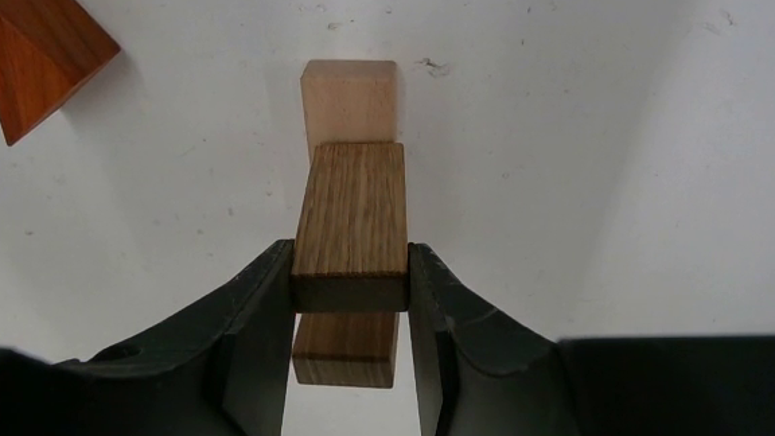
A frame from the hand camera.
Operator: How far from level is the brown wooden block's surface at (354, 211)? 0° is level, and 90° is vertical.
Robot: 88 deg
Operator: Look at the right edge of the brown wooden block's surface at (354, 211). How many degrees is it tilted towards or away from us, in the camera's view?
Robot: Towards by 4 deg
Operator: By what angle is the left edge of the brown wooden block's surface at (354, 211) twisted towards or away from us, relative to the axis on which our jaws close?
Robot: Away by 1 deg
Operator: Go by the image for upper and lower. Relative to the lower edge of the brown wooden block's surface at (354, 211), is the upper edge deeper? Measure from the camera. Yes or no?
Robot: Yes
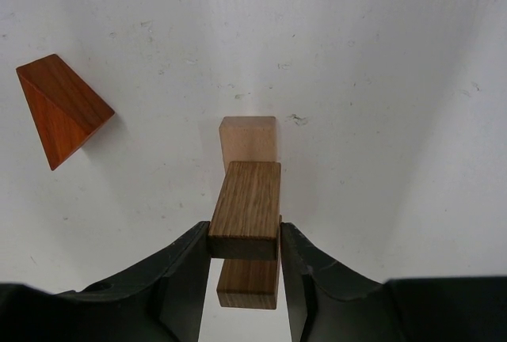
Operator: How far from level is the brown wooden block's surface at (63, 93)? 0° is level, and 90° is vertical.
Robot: 89 deg
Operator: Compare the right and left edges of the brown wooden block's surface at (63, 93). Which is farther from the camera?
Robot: Right
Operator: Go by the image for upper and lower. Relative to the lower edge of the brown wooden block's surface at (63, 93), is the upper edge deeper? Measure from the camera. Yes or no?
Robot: Yes
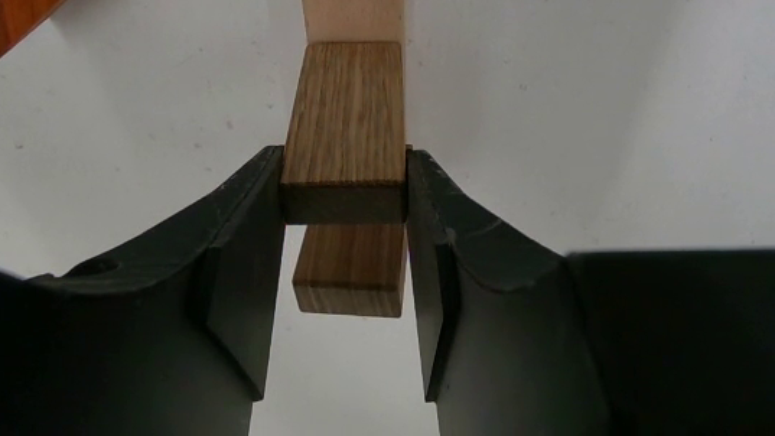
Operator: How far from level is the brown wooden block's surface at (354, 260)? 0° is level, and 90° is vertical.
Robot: 79 deg
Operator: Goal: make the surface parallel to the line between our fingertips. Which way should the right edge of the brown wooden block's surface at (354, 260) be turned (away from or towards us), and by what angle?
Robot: Turn it away from us by 4 deg
